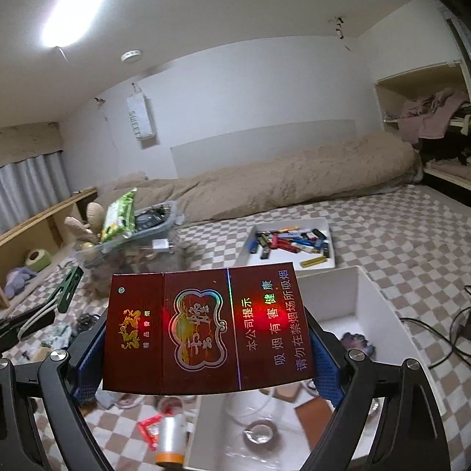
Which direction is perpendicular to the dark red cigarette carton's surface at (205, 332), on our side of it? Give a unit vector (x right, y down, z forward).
(0.09, -0.58, -0.81)

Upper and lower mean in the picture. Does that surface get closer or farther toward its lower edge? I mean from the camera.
closer

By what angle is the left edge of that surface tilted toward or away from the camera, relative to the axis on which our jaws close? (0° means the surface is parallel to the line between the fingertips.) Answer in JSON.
{"direction": "away", "degrees": 1}

